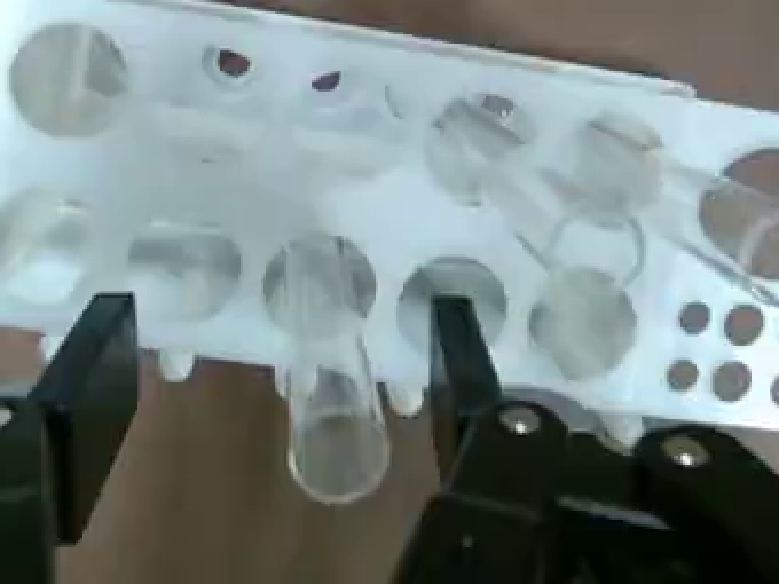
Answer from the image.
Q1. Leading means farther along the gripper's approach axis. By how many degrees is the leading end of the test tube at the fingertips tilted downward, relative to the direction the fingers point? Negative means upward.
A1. -22

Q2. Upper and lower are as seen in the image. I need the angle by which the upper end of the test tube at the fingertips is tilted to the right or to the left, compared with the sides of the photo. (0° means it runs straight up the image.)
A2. 8 deg to the left

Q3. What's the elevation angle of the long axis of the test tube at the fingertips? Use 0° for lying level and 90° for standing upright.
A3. 65 deg

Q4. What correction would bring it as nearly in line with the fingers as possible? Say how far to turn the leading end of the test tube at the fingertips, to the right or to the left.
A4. Turn it 8 deg to the right

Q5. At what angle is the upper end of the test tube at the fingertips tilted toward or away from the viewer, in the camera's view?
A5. 42 deg away from the viewer

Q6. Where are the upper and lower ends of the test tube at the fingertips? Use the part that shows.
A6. 312,237 and 347,503

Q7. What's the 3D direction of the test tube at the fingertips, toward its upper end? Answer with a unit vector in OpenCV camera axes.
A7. (-0.16, -0.69, 0.70)

